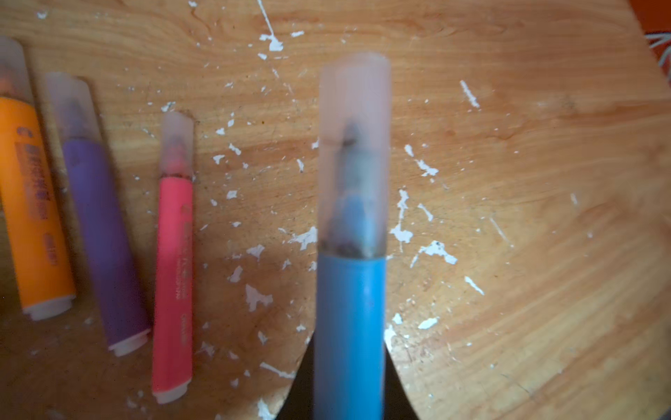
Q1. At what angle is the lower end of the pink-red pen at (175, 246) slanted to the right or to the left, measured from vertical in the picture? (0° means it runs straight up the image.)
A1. 1° left

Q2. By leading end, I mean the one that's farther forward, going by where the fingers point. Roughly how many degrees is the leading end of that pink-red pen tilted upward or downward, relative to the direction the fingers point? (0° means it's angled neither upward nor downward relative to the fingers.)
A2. 52° up

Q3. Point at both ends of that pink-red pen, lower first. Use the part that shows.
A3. (171, 401) and (178, 112)

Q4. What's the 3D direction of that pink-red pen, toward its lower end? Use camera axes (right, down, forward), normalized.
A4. [0.10, 0.98, -0.16]

